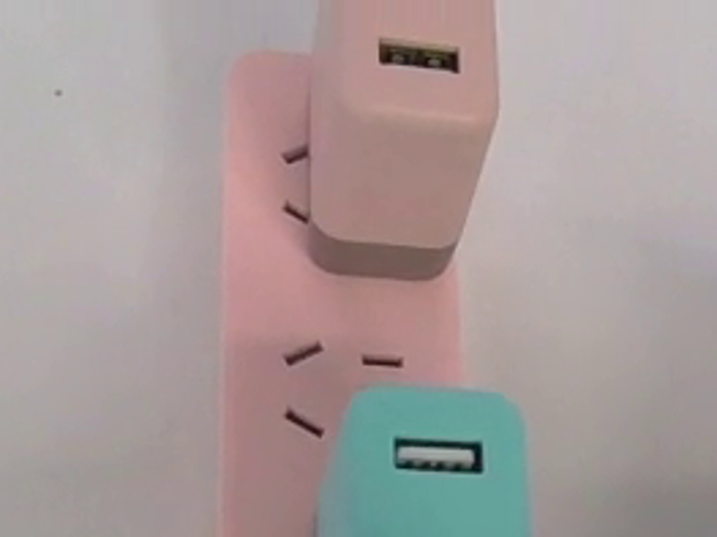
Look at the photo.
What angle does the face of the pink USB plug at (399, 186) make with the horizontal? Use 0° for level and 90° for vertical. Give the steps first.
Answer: Normal (right, down, forward): (-0.06, 0.72, -0.69)
Up: (0.10, -0.53, -0.84)
Result: 79°
